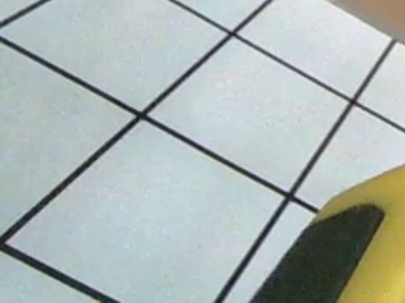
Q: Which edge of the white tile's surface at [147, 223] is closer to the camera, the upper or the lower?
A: lower
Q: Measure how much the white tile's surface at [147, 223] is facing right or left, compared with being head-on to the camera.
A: 17° right
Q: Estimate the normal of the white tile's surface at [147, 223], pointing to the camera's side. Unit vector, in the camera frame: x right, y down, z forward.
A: x=0.28, y=-0.64, z=-0.71
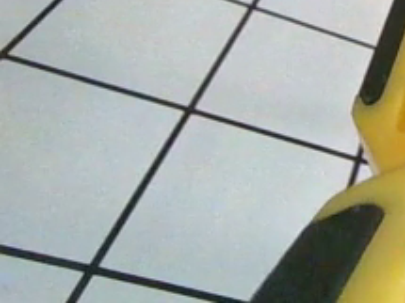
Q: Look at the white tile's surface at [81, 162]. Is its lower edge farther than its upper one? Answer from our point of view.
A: nope
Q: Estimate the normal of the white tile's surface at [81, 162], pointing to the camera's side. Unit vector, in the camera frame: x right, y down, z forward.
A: x=0.17, y=-0.64, z=-0.75
